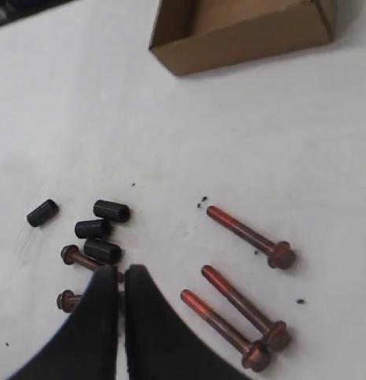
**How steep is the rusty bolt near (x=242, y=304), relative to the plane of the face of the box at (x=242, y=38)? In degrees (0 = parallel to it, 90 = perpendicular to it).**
32 deg

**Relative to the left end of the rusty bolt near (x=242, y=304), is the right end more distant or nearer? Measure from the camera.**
nearer

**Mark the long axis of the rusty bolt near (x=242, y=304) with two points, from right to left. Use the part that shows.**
(x=286, y=346) and (x=203, y=266)

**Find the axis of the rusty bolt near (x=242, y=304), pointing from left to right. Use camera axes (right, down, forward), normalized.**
(0.60, 0.47, -0.64)

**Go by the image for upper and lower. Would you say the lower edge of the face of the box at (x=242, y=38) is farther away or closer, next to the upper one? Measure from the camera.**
farther away

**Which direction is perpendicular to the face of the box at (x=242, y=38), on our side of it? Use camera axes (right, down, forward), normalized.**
(-0.14, 0.96, -0.25)

